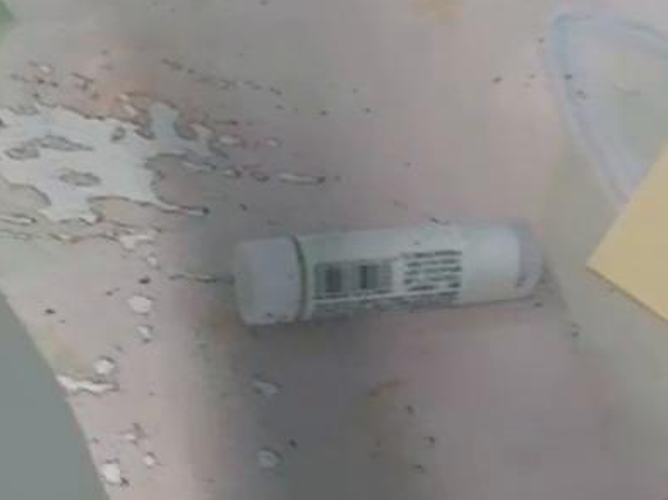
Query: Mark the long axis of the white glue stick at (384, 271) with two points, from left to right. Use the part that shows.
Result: (232, 283) and (543, 259)
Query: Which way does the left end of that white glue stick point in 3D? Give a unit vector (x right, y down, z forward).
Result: x=-0.94, y=0.06, z=-0.34
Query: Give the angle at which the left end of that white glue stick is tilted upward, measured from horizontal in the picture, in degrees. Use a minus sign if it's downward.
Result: -4
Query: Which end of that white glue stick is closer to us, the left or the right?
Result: Left
